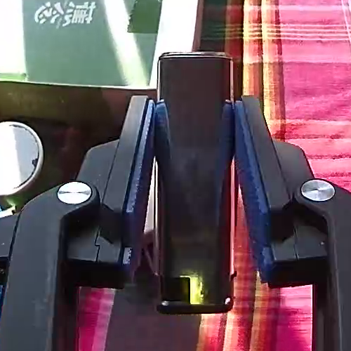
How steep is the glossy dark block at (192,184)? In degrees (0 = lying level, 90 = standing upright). 19°
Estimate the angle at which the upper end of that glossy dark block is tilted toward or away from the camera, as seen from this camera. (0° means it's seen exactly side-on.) away from the camera by 1°
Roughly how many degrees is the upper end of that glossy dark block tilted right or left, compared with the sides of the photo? left by 2°
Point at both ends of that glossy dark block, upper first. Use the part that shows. (187,52) and (197,314)
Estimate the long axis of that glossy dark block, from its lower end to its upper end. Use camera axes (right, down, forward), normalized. [-0.03, -1.00, 0.03]
